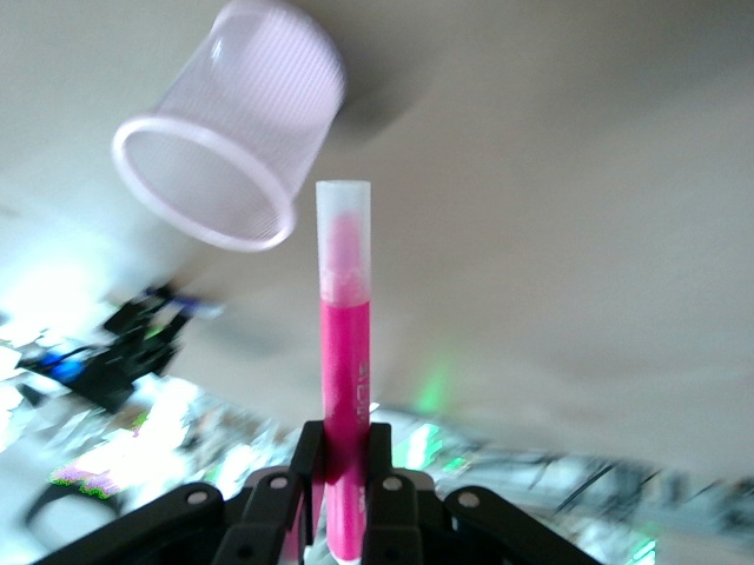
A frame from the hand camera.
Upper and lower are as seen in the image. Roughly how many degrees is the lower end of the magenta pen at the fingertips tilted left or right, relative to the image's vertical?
right by 1 degree
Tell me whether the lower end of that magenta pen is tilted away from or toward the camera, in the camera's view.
away from the camera
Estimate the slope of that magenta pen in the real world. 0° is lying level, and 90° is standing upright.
47 degrees
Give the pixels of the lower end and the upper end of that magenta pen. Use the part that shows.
(348, 562) and (343, 180)
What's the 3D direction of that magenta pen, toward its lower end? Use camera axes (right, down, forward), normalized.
[0.00, 0.98, 0.18]
